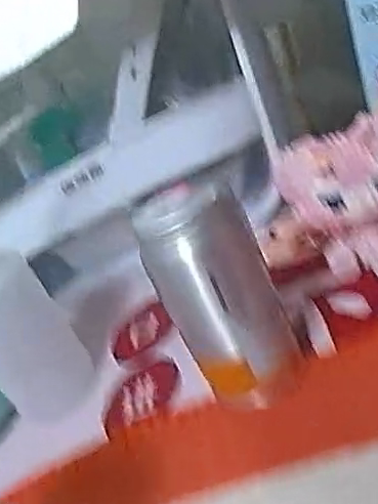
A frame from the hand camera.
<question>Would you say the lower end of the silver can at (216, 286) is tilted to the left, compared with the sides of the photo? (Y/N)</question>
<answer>N</answer>
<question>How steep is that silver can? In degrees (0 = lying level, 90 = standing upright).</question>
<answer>79°</answer>
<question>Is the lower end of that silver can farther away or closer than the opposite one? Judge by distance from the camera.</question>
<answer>farther away</answer>
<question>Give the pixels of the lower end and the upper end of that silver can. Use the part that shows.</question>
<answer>(262, 387) and (175, 184)</answer>
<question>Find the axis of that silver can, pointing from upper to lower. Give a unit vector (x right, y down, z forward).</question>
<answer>x=0.41, y=0.87, z=0.28</answer>
